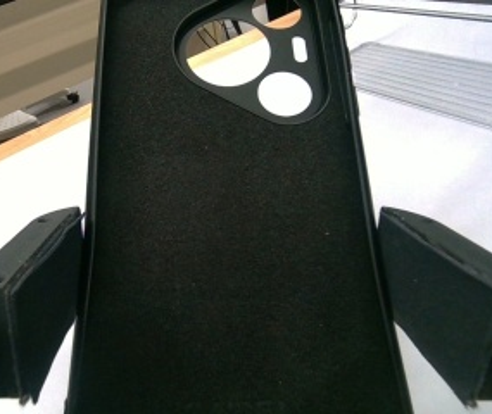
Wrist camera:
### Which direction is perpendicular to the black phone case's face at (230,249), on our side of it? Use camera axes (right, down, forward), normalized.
(0.15, -0.27, -0.95)

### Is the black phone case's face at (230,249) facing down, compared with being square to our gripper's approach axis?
no

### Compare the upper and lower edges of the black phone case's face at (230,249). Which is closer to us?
lower

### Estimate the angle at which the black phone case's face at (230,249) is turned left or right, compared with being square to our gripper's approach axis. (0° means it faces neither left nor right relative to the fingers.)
0 degrees

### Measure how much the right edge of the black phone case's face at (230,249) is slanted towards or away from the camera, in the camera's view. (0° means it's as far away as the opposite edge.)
away by 6 degrees

